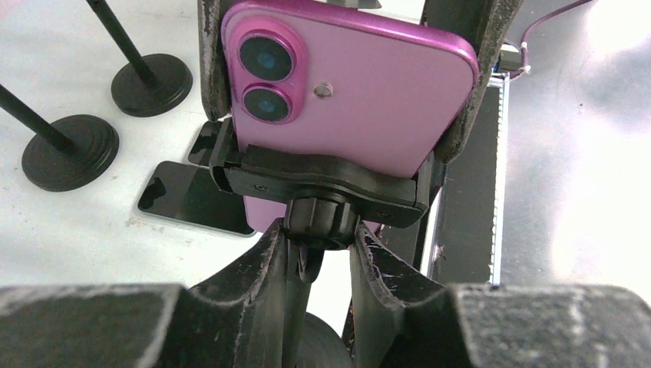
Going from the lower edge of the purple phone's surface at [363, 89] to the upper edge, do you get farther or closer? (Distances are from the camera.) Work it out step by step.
Normal (right, down, forward): (-0.15, 0.77, -0.62)
Result: Closer.

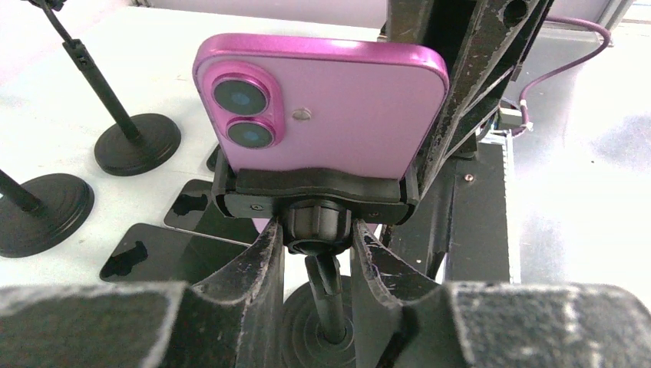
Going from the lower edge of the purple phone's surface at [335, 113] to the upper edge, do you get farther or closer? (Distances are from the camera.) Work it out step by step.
Normal (right, down, forward): (-0.03, 0.84, -0.54)
Result: Closer.

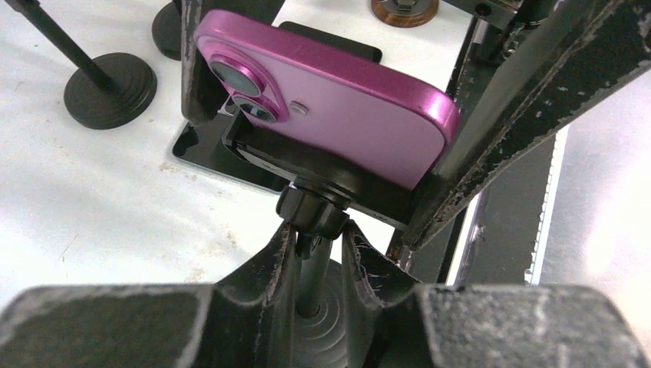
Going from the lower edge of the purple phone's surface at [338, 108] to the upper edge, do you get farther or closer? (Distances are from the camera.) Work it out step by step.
Normal (right, down, forward): (-0.40, 0.87, -0.29)
Result: Closer.

